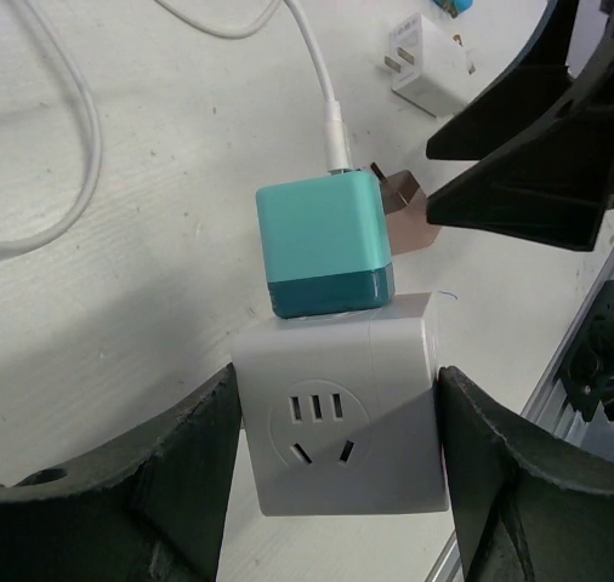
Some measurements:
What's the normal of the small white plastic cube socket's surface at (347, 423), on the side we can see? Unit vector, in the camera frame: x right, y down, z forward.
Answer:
[-0.28, 0.09, -0.95]
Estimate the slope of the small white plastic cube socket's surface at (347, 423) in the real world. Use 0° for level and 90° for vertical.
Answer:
55 degrees
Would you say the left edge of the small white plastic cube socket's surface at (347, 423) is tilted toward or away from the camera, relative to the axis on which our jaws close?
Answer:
Away from the camera
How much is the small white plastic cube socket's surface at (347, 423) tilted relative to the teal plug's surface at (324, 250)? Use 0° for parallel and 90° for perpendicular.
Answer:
3 degrees
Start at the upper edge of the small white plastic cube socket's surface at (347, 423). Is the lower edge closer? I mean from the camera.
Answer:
Nope
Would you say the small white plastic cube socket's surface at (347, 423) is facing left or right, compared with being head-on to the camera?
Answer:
Left
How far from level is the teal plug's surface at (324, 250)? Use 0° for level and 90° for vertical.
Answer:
55 degrees
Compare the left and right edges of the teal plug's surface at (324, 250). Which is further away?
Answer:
The left edge
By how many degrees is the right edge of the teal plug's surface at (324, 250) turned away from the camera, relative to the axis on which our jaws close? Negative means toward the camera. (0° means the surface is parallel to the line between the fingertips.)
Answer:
-10
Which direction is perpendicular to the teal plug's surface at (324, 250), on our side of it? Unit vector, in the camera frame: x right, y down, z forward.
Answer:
[-0.29, 0.04, -0.95]
